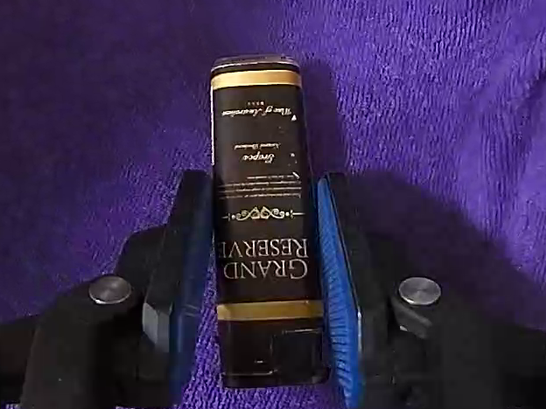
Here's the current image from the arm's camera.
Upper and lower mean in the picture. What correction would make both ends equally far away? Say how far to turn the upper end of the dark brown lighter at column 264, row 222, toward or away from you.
Turn it 11° toward me
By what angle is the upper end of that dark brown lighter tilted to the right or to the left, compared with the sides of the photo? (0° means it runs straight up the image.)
4° left
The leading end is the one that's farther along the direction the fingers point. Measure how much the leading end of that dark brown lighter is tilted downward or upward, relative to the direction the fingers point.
47° up
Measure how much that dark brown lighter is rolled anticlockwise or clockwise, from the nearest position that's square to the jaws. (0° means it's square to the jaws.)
5° anticlockwise
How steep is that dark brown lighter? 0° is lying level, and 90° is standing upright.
1°
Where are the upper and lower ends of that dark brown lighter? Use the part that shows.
column 253, row 57 and column 275, row 386
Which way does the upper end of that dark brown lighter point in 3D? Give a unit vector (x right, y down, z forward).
x=-0.07, y=-0.98, z=0.21
